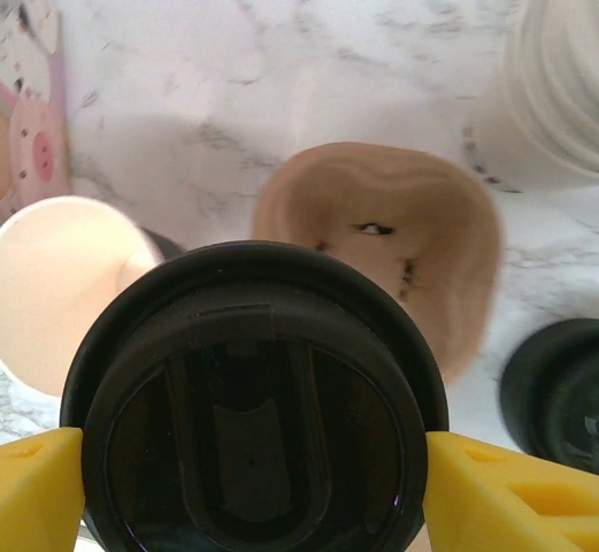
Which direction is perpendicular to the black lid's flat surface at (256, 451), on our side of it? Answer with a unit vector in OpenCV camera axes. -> x=0.10, y=0.11, z=-0.99
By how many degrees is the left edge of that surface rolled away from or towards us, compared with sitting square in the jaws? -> 0°.
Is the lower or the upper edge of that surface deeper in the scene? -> Lower.
